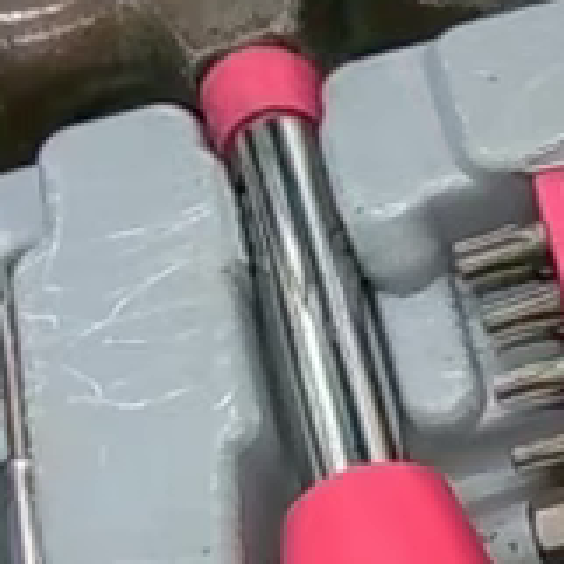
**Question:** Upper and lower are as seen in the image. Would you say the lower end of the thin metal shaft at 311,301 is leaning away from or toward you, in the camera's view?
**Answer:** Toward.

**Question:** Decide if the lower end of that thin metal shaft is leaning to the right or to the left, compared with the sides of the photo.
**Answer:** Right.

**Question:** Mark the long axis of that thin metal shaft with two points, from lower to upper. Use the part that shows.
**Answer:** 355,473 and 264,117

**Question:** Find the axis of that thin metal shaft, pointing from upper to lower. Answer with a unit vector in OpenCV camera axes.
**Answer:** [0.16, 0.76, -0.63]

